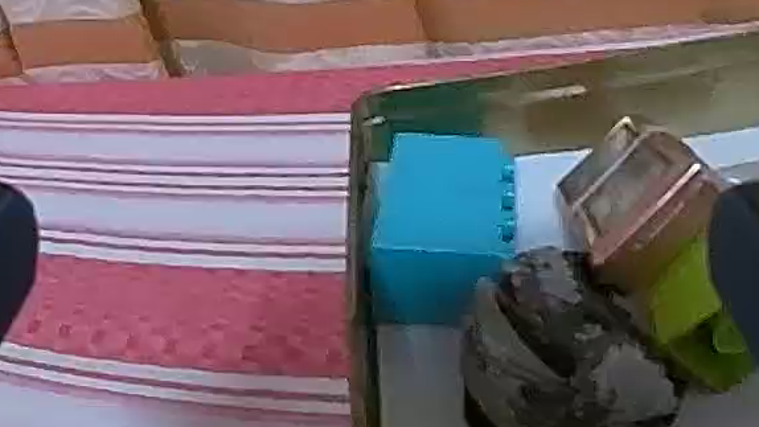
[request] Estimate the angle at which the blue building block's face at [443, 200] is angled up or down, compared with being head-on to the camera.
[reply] up by 52 degrees
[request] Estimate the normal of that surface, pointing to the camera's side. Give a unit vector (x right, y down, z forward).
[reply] (-0.01, -0.78, -0.63)
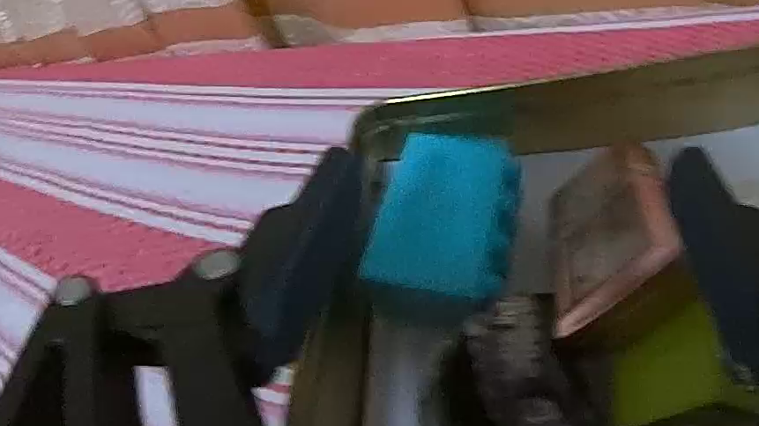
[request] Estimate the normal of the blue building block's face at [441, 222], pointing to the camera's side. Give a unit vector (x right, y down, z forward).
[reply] (-0.19, -0.56, -0.80)
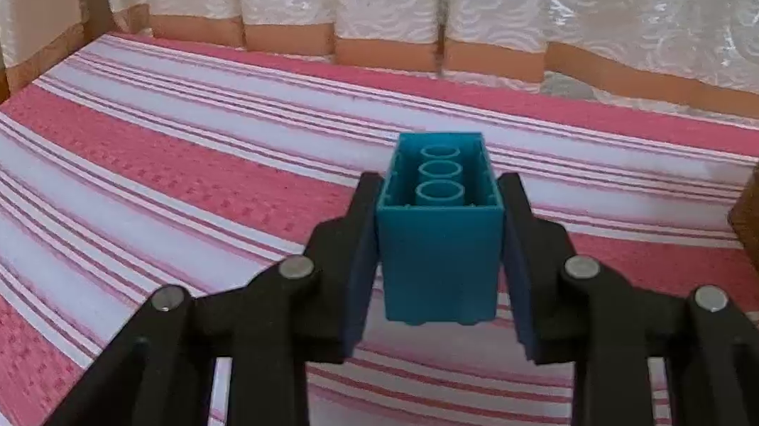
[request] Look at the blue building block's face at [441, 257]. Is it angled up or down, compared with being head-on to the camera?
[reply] down
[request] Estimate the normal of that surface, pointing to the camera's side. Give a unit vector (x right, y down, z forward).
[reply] (-0.13, 0.53, -0.84)
